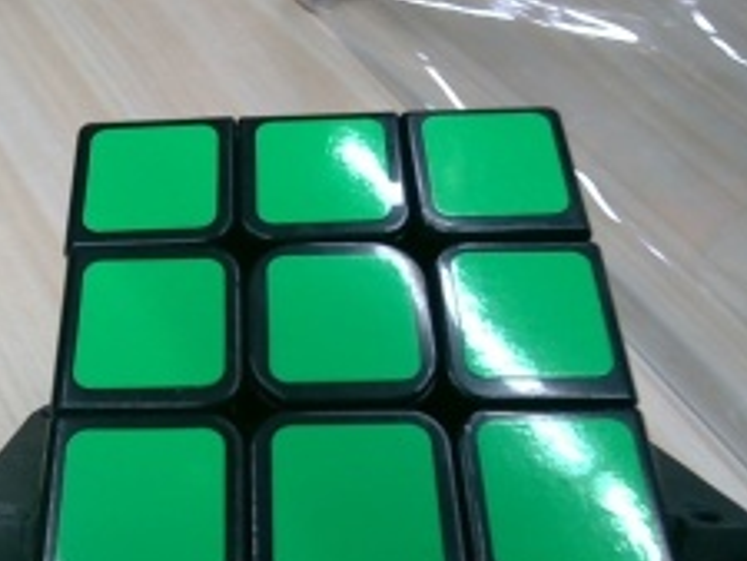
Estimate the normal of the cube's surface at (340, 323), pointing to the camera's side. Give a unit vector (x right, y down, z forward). (0.10, -0.55, -0.83)
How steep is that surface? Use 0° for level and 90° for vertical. 4 degrees
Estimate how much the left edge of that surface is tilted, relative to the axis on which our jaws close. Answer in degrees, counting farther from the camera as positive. 3
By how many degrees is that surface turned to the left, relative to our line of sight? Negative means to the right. -4
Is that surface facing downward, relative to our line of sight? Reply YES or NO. NO
